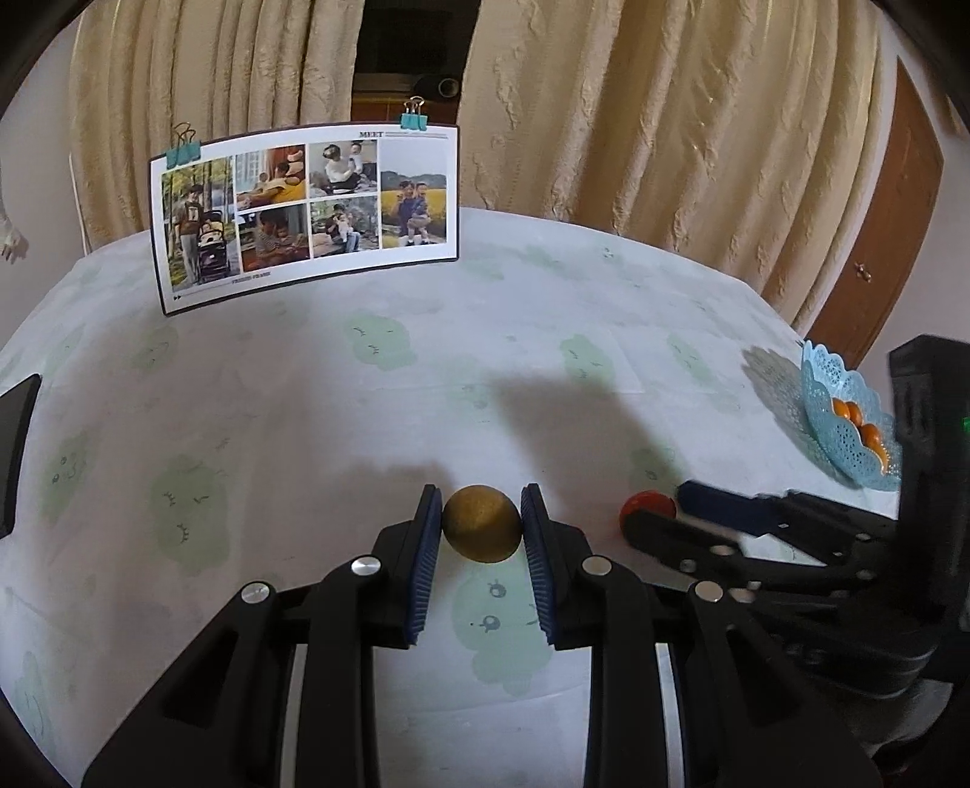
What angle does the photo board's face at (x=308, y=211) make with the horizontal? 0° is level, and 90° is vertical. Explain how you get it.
Normal (right, down, forward): (0.52, 0.41, -0.75)
Up: (0.17, -0.71, -0.68)
Result: 72°
